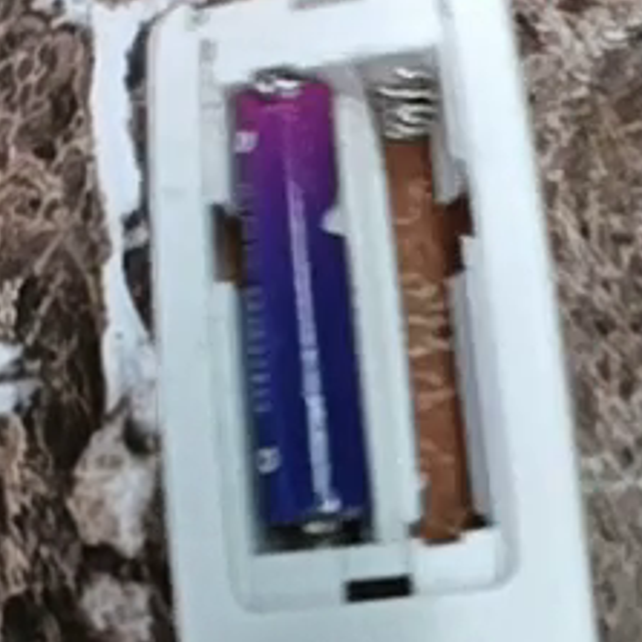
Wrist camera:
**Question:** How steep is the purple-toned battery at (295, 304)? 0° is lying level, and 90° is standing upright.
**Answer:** 1°

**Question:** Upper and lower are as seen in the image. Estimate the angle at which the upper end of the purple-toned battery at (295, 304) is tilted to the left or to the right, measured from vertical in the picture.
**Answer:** Left by 5°

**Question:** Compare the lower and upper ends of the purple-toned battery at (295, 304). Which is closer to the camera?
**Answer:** Lower

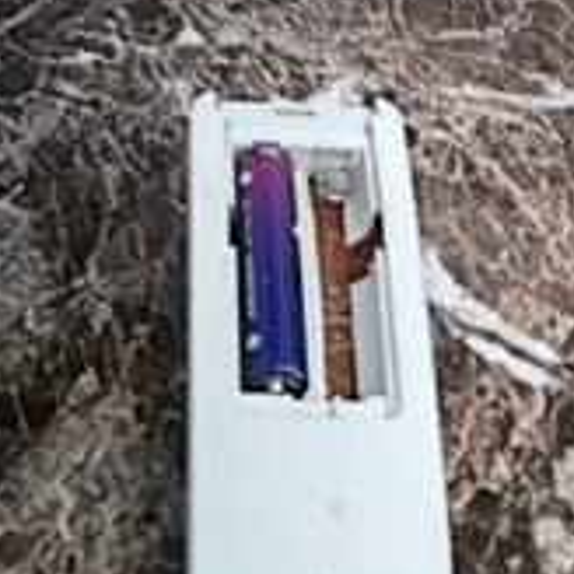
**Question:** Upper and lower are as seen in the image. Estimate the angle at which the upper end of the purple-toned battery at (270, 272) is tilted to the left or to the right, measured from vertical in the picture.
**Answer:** Left by 2°

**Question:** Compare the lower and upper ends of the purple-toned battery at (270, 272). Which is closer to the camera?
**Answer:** Lower

